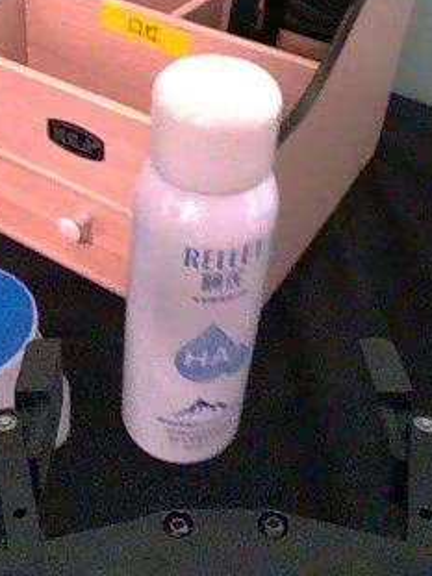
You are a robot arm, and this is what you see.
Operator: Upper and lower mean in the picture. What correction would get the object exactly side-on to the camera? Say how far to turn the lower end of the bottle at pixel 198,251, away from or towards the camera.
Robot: turn it 43 deg towards the camera
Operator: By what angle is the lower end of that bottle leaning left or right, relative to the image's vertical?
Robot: 7 deg left
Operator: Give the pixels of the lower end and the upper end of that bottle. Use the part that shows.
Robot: 171,462 and 224,56
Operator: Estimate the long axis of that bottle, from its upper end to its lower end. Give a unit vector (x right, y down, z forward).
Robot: x=-0.12, y=0.74, z=0.67
